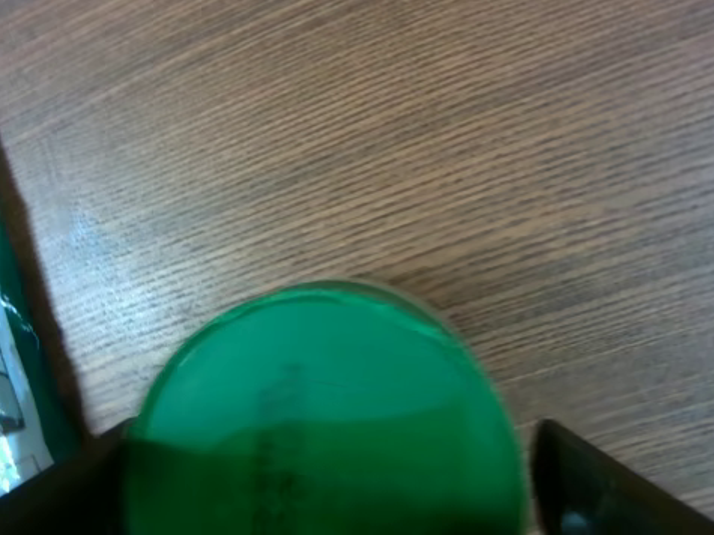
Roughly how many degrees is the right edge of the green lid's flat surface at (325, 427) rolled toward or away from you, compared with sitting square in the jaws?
toward me by 6 deg
